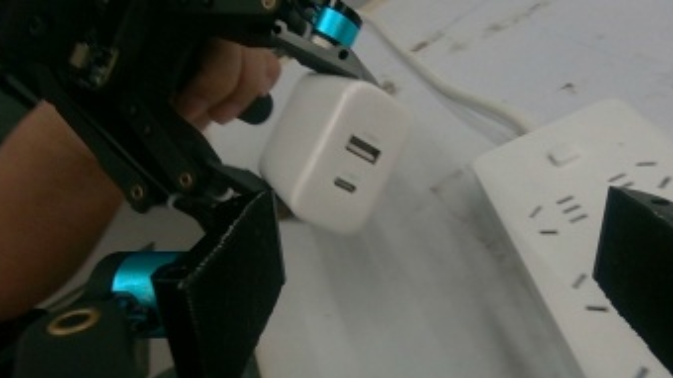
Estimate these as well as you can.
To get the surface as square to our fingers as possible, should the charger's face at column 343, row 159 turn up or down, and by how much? Turn it up by 4°
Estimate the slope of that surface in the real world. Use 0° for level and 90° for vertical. 75°
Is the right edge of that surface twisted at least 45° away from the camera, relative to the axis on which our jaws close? No
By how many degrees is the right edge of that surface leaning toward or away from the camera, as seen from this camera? Away by 18°
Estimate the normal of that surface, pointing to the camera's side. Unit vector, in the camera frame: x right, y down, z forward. [0.29, 0.24, -0.93]
